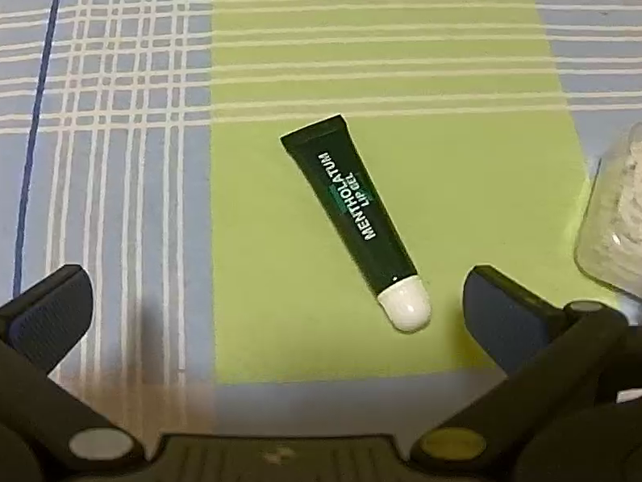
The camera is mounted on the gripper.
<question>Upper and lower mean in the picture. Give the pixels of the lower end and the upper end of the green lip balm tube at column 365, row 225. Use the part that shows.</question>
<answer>column 418, row 329 and column 311, row 121</answer>
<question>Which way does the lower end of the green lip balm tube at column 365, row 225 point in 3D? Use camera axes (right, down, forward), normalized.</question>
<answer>(0.40, 0.85, -0.33)</answer>
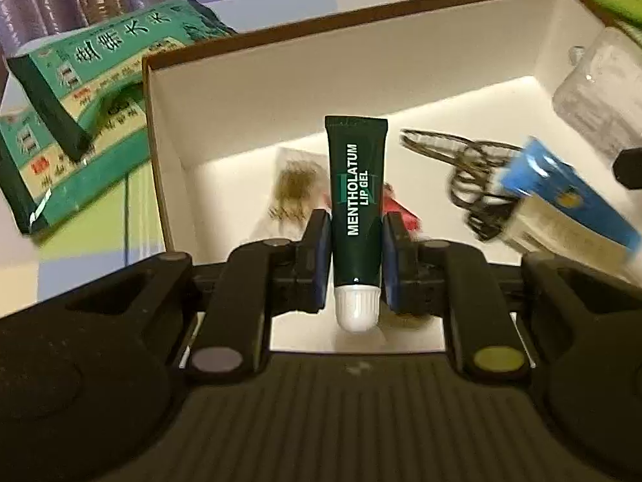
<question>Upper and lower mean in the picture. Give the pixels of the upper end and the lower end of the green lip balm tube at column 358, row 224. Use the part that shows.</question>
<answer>column 356, row 115 and column 361, row 332</answer>
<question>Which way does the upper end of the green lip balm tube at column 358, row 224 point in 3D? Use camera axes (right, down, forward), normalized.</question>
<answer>(-0.02, -0.99, -0.16)</answer>
